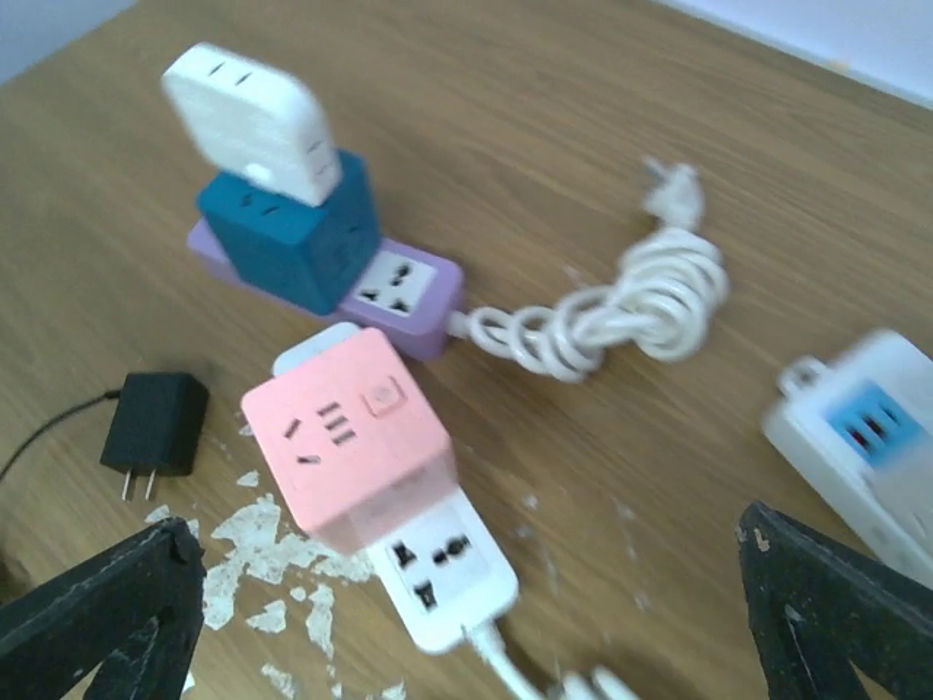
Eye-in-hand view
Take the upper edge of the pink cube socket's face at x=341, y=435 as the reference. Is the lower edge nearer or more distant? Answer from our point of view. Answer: nearer
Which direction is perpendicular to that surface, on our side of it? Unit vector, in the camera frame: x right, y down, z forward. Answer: (-0.05, -0.46, -0.89)
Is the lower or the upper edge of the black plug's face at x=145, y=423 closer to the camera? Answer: lower
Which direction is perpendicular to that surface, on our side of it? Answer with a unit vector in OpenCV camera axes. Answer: (-0.06, -0.46, -0.89)
